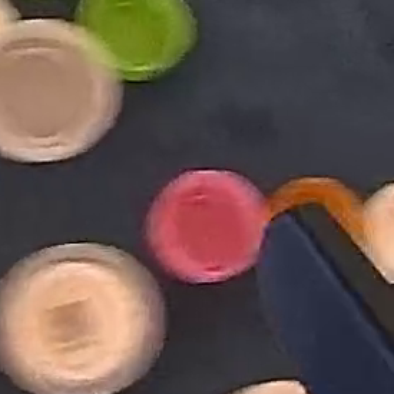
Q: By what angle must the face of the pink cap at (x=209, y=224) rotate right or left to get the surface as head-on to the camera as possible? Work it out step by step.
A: Normal (right, down, forward): [0.33, -0.26, -0.91]
Result: Turn it left by 21°
